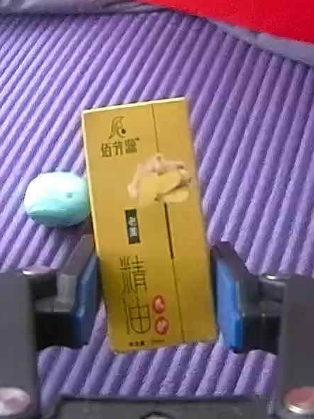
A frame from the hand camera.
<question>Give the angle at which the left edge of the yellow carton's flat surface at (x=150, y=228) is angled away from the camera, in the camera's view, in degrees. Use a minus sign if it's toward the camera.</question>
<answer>5</answer>
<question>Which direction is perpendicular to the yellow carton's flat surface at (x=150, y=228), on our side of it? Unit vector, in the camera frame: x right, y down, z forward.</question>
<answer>x=-0.08, y=-0.03, z=-1.00</answer>
